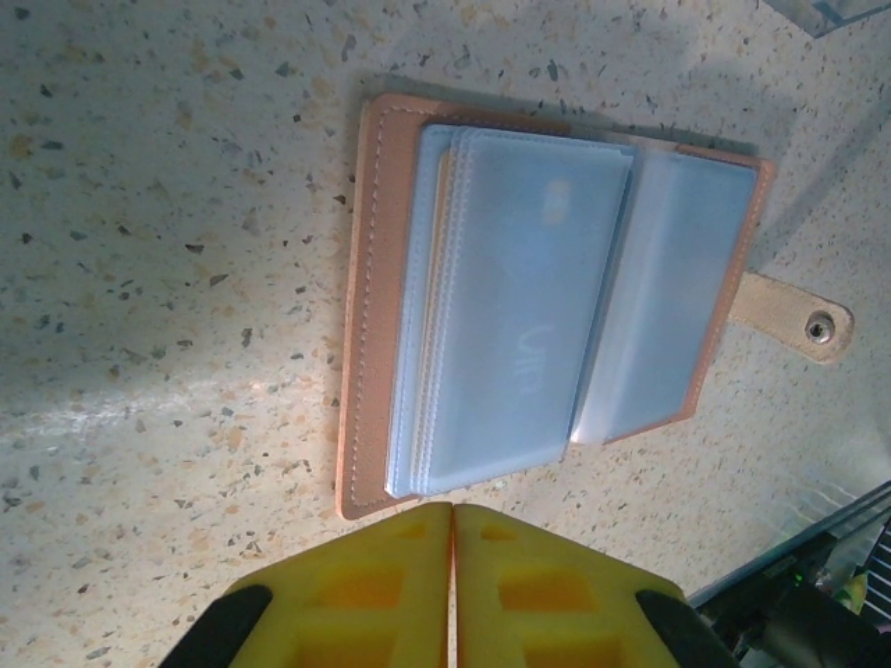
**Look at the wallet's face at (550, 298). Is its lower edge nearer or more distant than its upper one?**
more distant

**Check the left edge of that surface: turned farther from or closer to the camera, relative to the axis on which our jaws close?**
closer to the camera

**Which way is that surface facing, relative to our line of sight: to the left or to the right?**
to the right

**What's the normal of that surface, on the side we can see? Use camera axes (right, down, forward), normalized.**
x=0.56, y=0.35, z=-0.75

